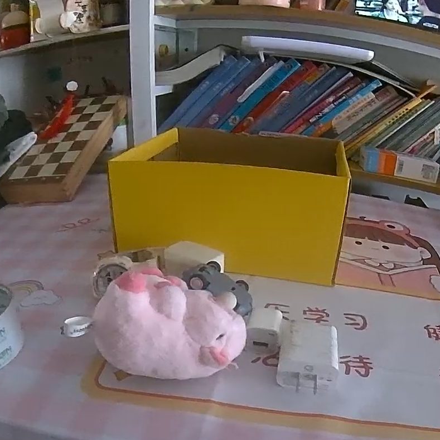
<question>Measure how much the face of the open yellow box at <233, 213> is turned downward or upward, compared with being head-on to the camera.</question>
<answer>21 degrees down</answer>
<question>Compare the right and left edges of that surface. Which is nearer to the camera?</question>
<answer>Right</answer>
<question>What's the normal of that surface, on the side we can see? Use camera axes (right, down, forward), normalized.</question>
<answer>(-0.23, 0.37, -0.90)</answer>
